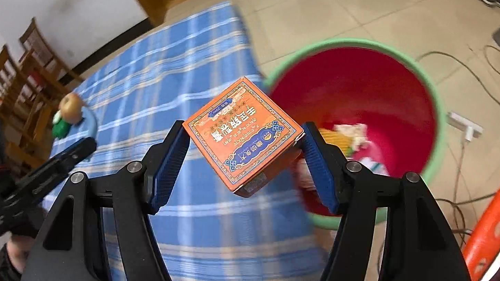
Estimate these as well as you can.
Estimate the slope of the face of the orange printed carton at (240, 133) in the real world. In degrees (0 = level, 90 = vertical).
8 deg

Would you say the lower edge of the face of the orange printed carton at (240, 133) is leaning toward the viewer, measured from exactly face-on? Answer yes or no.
Yes

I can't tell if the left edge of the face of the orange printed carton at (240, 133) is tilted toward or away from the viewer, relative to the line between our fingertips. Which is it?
Away

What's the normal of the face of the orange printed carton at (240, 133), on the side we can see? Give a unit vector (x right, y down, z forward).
(-0.20, -0.34, -0.92)

